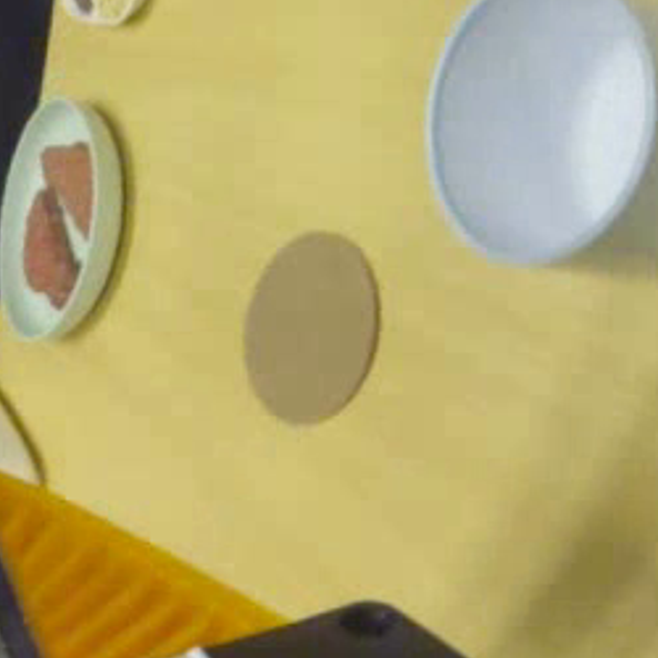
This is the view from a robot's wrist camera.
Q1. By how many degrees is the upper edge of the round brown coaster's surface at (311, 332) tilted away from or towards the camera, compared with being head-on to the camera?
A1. Away by 6 degrees.

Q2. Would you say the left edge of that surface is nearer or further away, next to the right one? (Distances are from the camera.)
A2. Further away.

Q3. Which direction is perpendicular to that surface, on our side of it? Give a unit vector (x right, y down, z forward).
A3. x=-0.78, y=-0.06, z=-0.63

